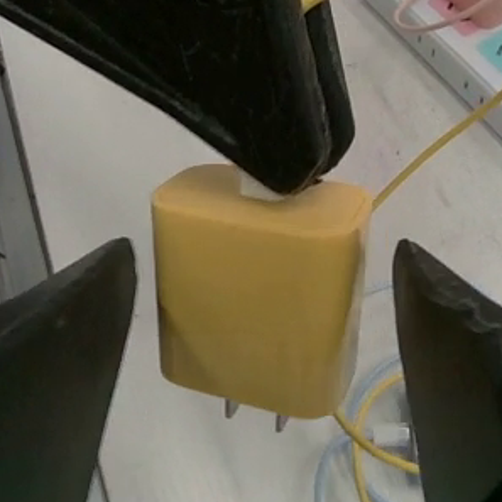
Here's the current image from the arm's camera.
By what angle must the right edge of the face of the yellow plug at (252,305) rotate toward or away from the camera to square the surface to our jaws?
Turn it 15° away from the camera.

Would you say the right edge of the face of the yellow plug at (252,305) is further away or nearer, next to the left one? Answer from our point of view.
Nearer.

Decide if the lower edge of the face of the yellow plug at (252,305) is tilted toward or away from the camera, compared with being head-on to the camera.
Away.

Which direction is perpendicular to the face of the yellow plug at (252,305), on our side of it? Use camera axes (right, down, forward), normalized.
[-0.31, 0.42, -0.85]

